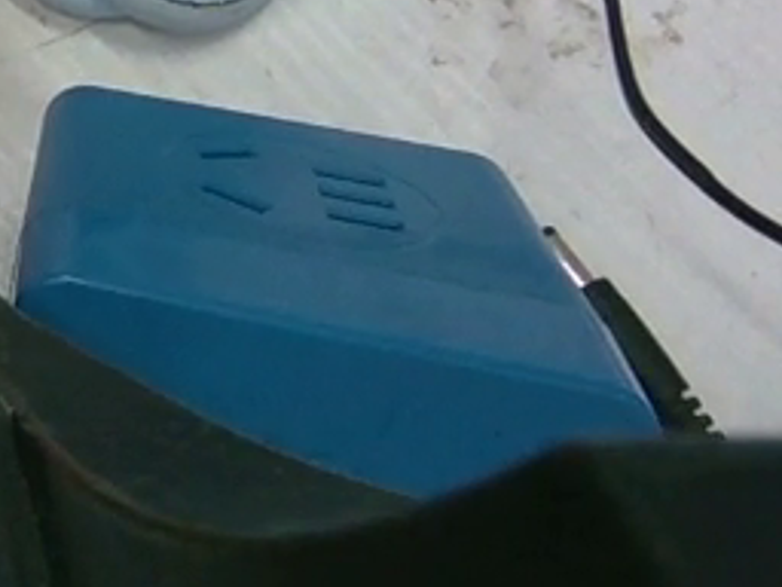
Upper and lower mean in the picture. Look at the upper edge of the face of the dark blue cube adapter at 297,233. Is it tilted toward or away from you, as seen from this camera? away
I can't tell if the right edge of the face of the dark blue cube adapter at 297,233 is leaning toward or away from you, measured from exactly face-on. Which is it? away
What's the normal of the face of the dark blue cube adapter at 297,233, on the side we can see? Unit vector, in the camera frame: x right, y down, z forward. (0.22, -0.86, -0.46)
